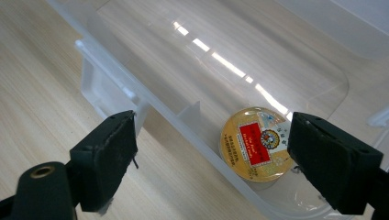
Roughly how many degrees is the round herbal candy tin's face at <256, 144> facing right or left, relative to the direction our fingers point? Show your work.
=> Normal (right, down, forward): x=-0.06, y=-0.29, z=-0.96
Fingers: x=-0.01, y=-0.31, z=0.95
Result: Left by 5°.
